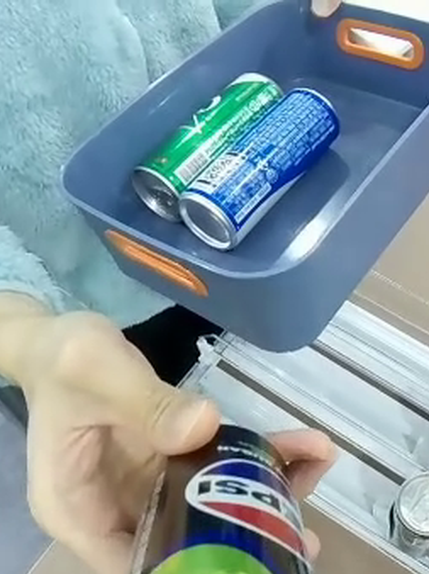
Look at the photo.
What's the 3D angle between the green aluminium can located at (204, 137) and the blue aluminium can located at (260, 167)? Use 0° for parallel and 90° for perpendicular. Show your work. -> Ends: right (270, 79); left (139, 197)
Axis, left to right (right, down, forward): [0.63, -0.70, 0.34]
Other ends: upper (328, 101); lower (195, 235)
Other axis, lower to upper: [0.61, -0.71, 0.35]
Result: 1°
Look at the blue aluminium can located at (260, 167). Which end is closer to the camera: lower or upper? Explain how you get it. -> Ends: upper (328, 101); lower (195, 235)
Axis, lower to upper (right, down, forward): [0.61, -0.71, 0.35]
Result: lower
